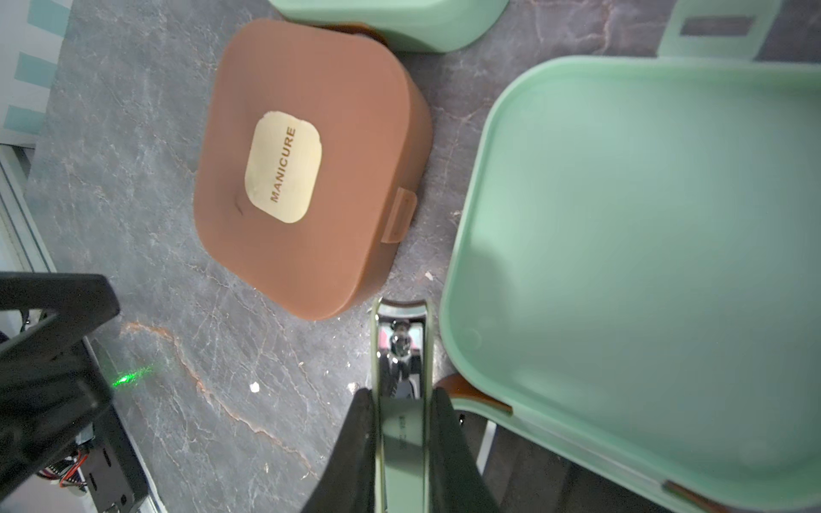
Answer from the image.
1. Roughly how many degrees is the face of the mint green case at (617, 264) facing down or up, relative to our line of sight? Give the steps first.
Normal (right, down, forward): [-0.37, 0.07, -0.92]
Result: 5° down.
